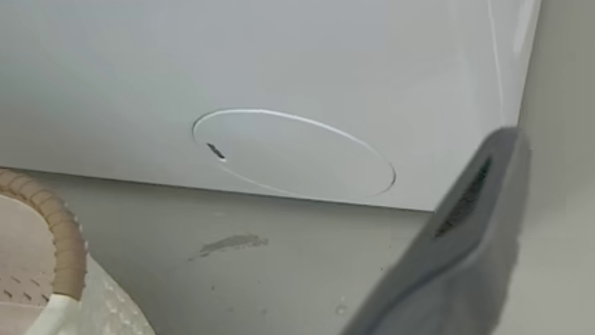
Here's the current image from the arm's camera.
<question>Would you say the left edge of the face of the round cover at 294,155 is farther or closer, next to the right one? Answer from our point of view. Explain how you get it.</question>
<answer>Normal (right, down, forward): [-0.28, 0.86, -0.41]
Result: Farther</answer>
